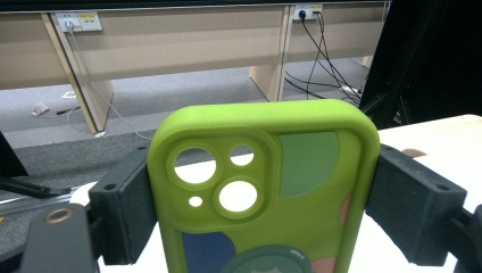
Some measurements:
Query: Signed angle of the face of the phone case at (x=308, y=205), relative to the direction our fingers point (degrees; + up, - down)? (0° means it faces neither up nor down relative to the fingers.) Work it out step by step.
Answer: Normal (right, down, forward): x=0.09, y=0.34, z=-0.94
Fingers: x=0.00, y=-0.30, z=0.95
Result: -3
